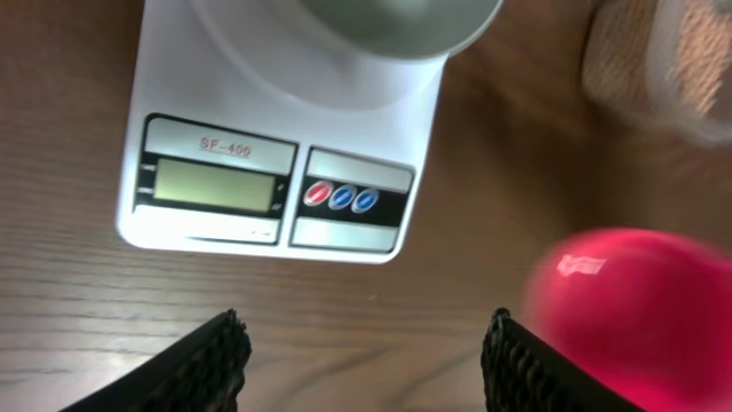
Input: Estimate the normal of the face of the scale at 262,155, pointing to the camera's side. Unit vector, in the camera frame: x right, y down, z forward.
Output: [0.44, 0.26, -0.86]
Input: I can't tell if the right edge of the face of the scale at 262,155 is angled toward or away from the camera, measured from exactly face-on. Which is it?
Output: away
